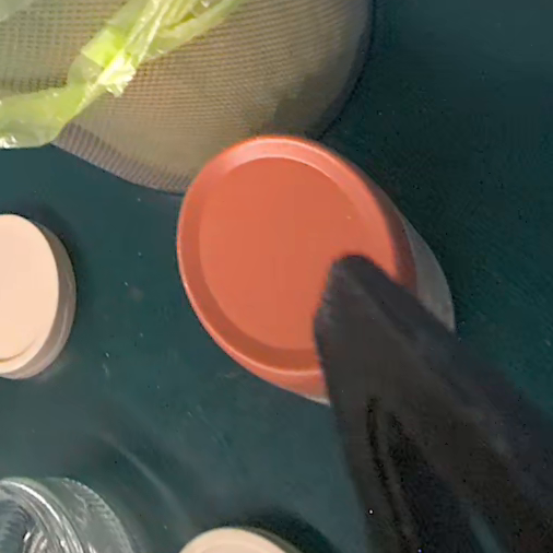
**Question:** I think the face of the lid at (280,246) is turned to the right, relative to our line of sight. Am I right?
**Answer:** No.

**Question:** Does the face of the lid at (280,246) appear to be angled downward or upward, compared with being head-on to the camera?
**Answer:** Upward.

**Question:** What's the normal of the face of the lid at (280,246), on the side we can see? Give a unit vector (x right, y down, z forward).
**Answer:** [-0.27, -0.16, -0.95]

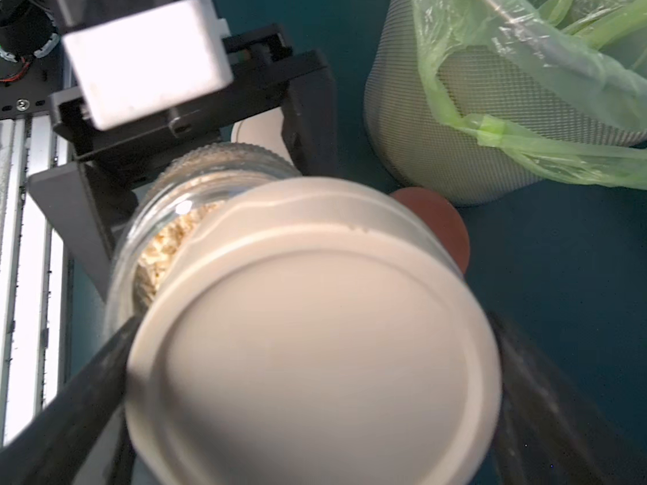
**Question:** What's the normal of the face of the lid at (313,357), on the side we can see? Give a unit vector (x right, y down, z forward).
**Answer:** [0.05, 0.47, -0.88]

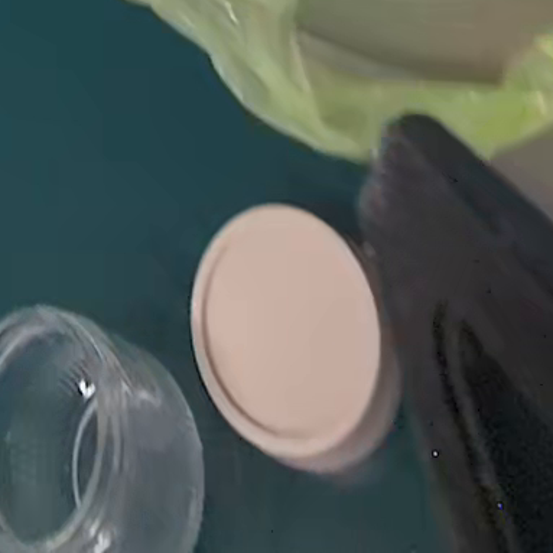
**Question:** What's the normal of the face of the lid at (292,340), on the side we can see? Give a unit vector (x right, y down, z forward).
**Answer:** [-0.42, -0.23, -0.88]

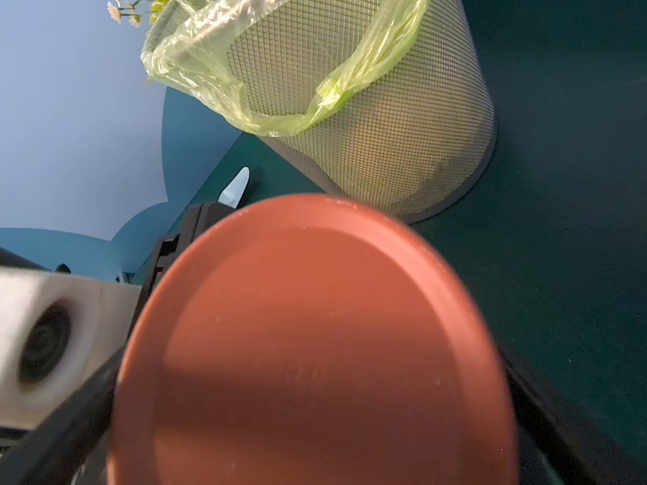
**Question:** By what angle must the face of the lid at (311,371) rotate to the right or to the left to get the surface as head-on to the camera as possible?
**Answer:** Turn it to the right by 4 degrees.

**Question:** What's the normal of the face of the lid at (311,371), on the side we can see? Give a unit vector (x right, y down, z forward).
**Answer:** [-0.04, -0.12, -0.99]

